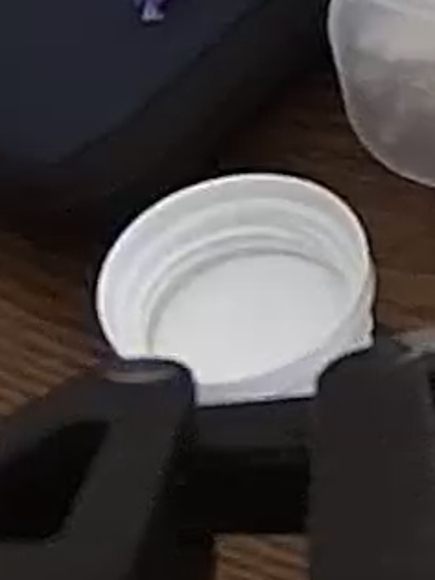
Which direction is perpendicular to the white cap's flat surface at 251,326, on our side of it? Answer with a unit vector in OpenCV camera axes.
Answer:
[-0.29, -0.63, -0.72]
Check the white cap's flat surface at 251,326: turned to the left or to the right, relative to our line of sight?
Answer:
Left
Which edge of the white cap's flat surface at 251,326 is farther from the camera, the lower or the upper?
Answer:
Upper
